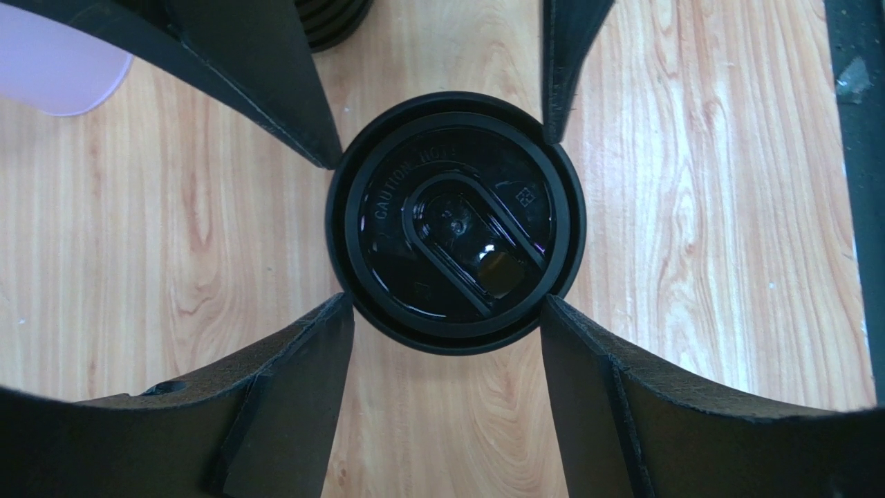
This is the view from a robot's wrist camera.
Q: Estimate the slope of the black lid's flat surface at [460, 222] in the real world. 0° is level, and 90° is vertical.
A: 8 degrees
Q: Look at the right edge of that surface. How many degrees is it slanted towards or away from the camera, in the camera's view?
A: 2 degrees towards
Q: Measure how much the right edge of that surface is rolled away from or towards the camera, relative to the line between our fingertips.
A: 3 degrees towards
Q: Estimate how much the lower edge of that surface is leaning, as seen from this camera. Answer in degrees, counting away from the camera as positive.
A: -4
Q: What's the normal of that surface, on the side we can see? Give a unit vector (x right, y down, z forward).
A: (-0.07, -0.02, -1.00)
